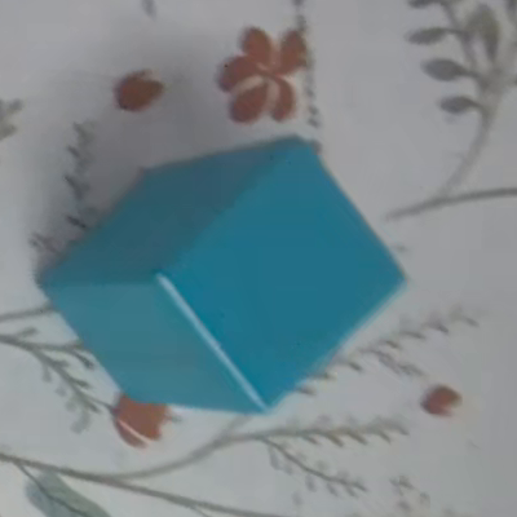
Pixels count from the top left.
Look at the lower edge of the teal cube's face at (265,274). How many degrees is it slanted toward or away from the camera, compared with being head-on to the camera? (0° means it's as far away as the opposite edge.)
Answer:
1° away from the camera.
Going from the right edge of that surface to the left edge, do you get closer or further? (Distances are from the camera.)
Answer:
Closer.
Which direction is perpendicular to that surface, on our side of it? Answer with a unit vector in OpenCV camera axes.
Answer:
x=0.67, y=0.00, z=-0.74
